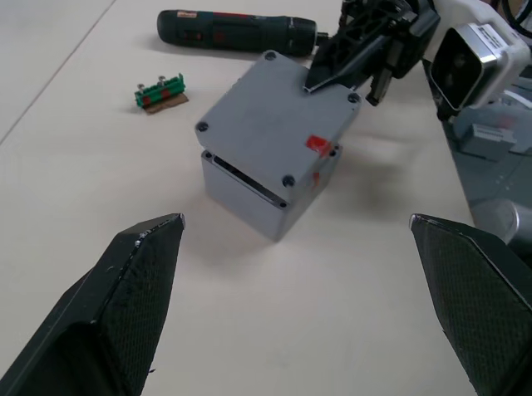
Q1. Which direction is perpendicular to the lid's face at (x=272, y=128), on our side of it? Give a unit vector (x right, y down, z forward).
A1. x=0.04, y=-0.49, z=-0.87

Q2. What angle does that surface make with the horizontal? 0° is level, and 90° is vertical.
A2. 6°.

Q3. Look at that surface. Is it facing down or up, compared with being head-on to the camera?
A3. Up.

